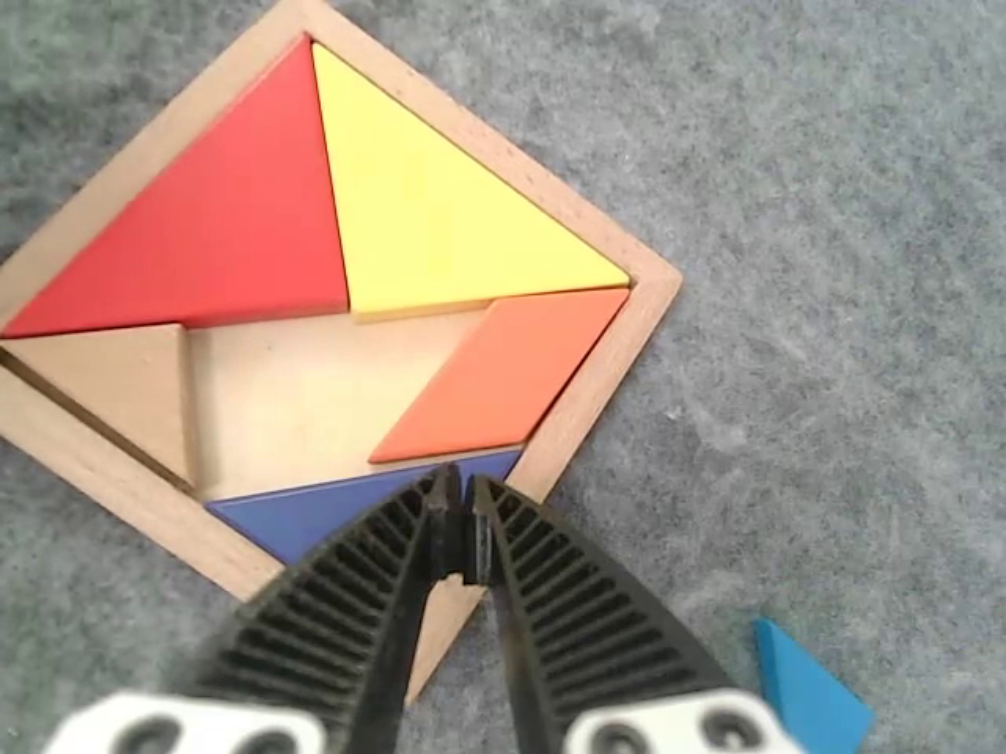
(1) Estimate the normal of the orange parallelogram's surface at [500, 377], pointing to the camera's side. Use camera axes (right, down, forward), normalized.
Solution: (0.19, -0.21, -0.96)
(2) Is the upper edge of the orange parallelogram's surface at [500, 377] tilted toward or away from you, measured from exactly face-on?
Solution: away
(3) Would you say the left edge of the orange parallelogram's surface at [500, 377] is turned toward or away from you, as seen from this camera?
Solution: toward
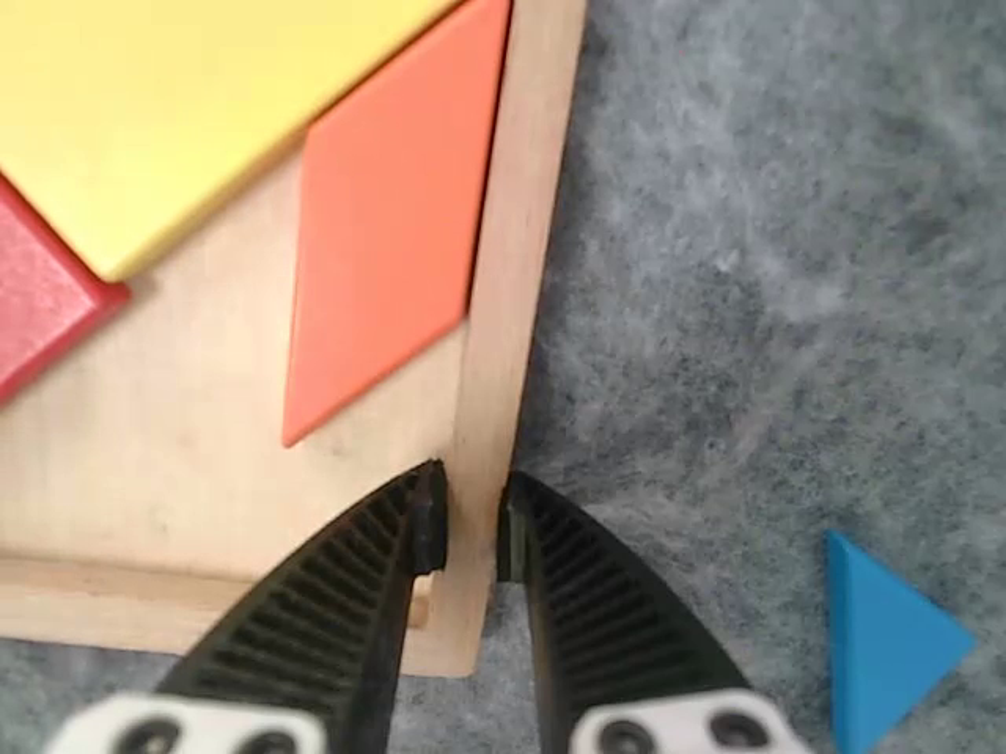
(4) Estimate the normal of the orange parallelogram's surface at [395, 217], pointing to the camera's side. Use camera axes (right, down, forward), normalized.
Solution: (-0.01, 0.27, -0.96)
